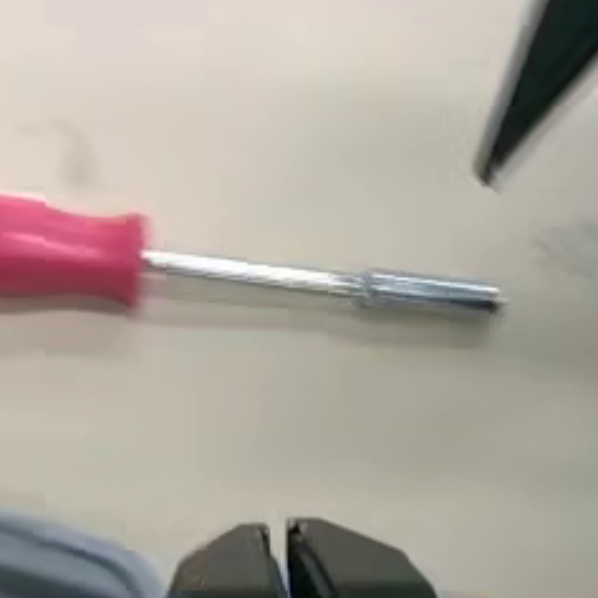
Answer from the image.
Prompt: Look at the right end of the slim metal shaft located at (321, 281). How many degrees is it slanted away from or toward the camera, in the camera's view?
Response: away from the camera by 5°

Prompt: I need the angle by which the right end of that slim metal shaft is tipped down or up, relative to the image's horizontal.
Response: down by 6°

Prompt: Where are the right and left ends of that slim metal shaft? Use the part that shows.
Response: (503, 301) and (144, 262)

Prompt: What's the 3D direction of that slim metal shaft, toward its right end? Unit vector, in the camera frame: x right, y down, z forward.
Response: x=0.99, y=0.11, z=0.07

